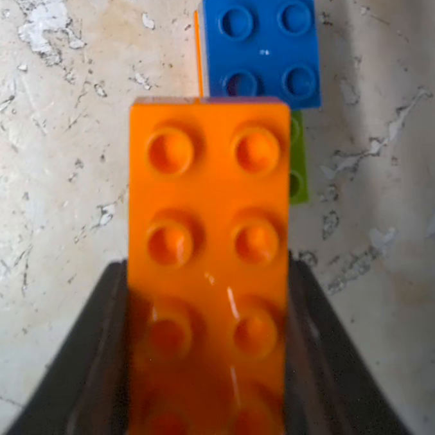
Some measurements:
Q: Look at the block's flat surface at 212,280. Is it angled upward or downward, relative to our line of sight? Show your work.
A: Normal (right, down, forward): x=0.10, y=0.26, z=-0.96
Result: down
